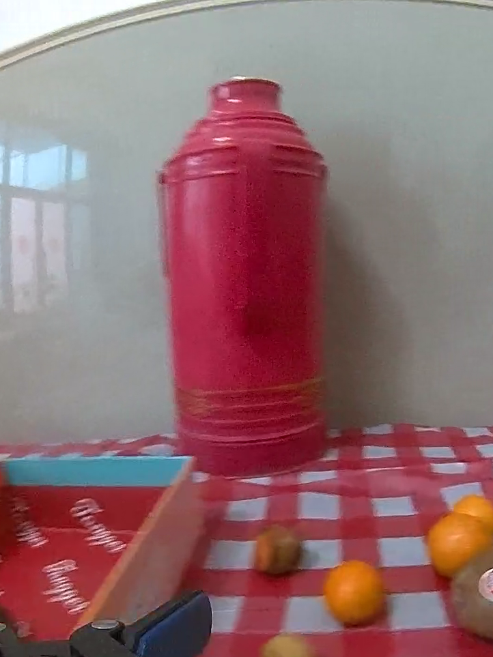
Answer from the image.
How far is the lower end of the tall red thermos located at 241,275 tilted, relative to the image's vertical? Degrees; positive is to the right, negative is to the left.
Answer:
2
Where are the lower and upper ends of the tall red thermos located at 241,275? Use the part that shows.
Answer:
255,476 and 241,77
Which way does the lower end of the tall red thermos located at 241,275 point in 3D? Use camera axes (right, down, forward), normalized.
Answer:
[0.07, 0.99, 0.14]
